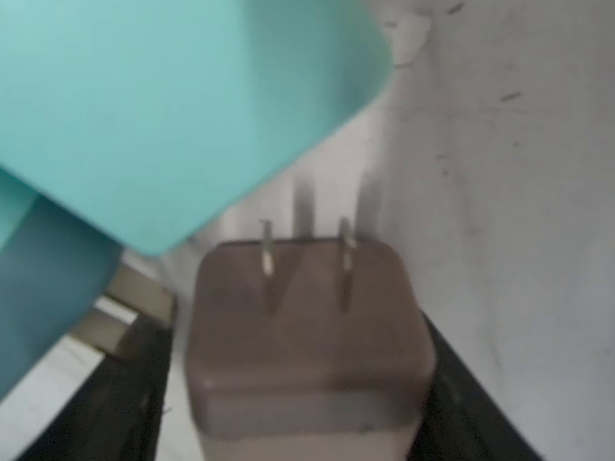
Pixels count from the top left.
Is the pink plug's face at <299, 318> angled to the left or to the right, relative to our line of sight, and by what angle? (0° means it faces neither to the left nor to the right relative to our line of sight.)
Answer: 2° to the right
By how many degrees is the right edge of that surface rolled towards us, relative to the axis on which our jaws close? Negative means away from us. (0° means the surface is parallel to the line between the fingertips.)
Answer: 0
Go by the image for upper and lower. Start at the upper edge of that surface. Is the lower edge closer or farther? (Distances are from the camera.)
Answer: Closer
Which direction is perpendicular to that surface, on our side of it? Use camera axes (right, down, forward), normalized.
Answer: [0.04, -0.63, -0.77]
